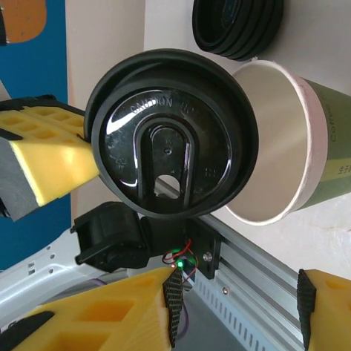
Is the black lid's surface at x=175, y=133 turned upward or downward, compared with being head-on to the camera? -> Downward.
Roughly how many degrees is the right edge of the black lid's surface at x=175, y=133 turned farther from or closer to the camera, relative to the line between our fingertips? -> 0°.
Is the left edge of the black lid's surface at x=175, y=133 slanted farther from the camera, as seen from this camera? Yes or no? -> Yes.
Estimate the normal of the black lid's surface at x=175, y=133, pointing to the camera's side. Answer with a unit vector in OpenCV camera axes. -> [-0.19, 0.40, -0.89]
